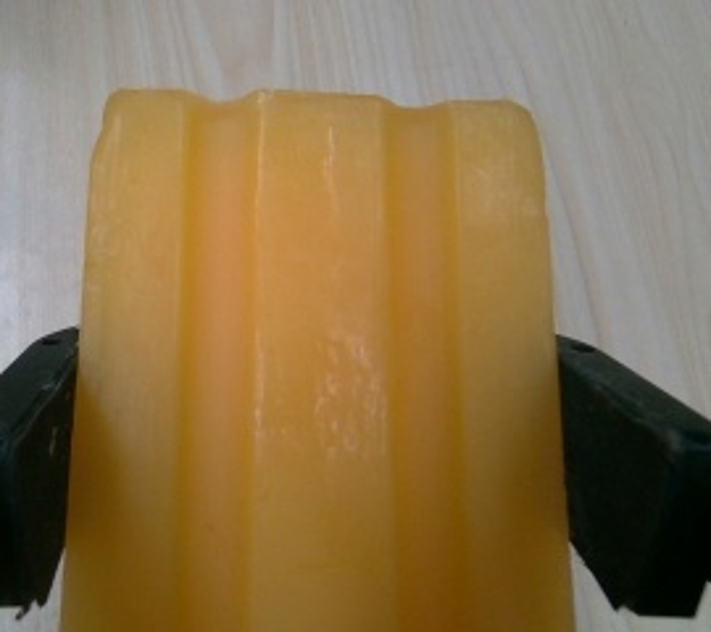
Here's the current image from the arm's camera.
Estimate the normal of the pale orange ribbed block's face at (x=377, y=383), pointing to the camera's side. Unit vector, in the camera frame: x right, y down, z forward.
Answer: [0.26, -0.17, -0.95]
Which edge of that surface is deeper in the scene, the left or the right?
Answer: right
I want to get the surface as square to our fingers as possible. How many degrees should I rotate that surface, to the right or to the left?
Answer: turn it 5 deg left
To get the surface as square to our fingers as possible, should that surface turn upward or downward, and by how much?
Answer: turn it 28 deg down
